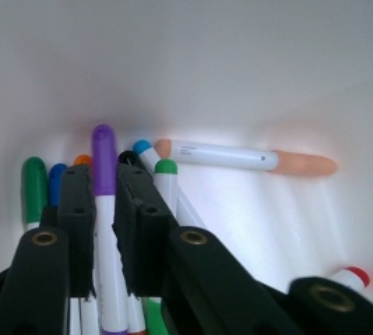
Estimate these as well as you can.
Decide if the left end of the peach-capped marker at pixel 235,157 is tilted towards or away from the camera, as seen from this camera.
towards

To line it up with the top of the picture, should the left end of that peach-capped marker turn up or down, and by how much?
turn it down by 6°

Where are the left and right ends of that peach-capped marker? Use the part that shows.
155,148 and 337,169

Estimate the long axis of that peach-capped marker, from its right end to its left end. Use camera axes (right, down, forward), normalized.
[-0.92, -0.11, -0.38]

